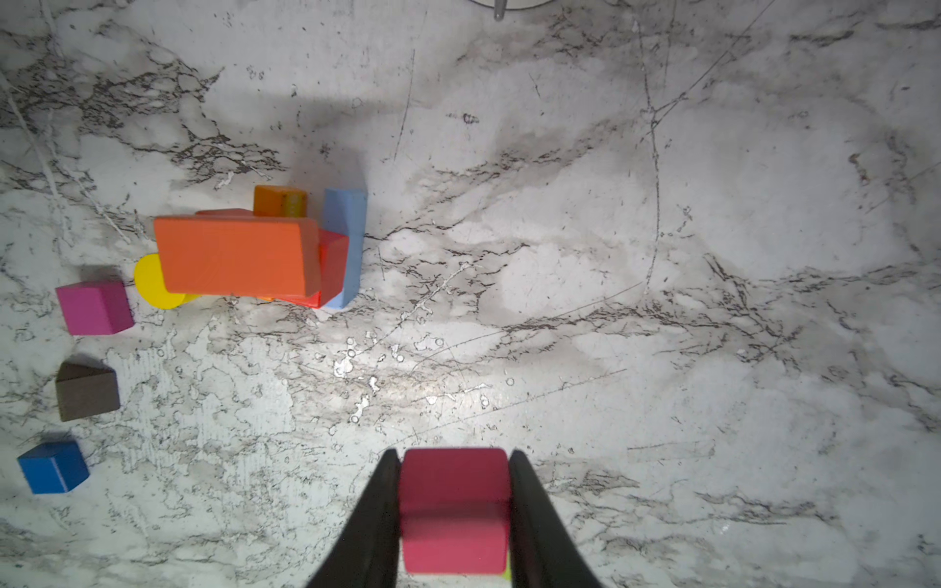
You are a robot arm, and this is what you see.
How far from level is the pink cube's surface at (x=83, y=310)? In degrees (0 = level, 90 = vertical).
0 degrees
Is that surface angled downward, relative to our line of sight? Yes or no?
yes
